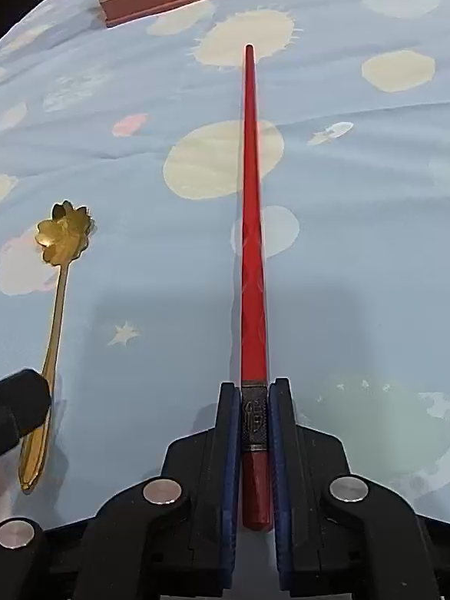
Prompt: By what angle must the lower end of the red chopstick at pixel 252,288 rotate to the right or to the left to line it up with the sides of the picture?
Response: Turn it 1 deg to the left

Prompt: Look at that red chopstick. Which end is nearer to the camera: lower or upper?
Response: The lower end

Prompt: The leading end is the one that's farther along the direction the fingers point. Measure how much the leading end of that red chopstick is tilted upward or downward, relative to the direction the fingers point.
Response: 36 deg upward

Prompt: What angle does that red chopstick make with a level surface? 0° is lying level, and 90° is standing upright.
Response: 3 deg

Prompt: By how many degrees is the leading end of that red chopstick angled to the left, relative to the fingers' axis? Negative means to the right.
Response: 2

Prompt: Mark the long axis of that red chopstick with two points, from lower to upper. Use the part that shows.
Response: 258,530 and 248,45

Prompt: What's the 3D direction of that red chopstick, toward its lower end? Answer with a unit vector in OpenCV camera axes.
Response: x=-0.02, y=0.80, z=-0.59

